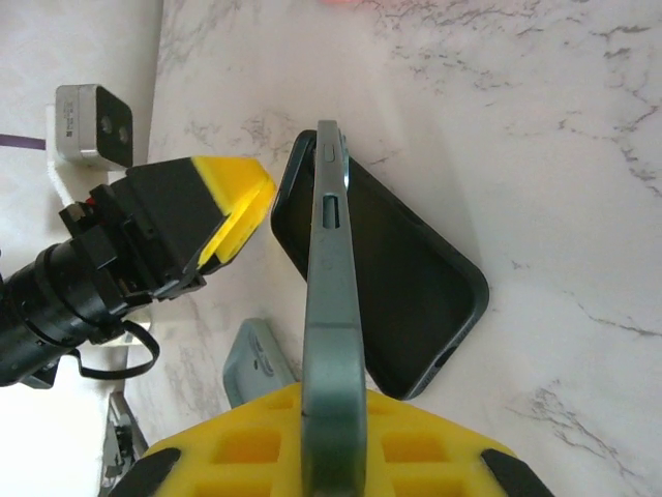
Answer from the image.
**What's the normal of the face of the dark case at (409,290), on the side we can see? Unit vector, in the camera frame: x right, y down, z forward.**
x=-0.77, y=-0.05, z=-0.63

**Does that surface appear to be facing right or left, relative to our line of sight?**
left

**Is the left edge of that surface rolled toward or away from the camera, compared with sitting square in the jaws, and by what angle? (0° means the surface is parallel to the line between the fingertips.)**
50 degrees away from the camera

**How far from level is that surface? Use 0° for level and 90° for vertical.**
0 degrees

